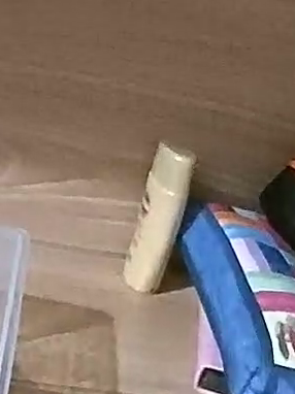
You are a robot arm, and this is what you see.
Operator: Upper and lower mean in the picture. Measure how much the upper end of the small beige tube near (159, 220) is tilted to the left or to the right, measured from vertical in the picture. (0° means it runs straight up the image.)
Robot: right by 14 deg
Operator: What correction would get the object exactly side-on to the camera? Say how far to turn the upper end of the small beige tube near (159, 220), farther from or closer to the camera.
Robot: turn it farther from the camera by 23 deg
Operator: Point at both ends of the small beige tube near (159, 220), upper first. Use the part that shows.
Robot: (177, 146) and (139, 294)
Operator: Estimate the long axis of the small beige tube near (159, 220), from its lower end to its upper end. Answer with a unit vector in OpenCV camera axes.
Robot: x=0.23, y=-0.90, z=-0.36
